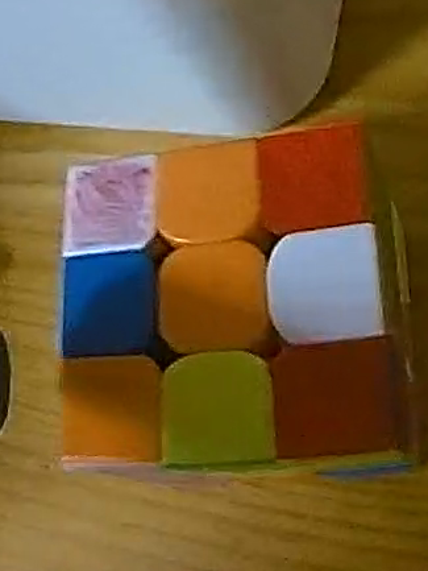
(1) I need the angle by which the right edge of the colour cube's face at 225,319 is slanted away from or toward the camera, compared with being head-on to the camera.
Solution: 17 deg toward the camera
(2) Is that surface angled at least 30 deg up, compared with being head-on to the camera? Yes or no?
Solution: no
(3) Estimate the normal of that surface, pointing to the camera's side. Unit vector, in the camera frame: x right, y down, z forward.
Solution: (-0.30, -0.27, -0.91)
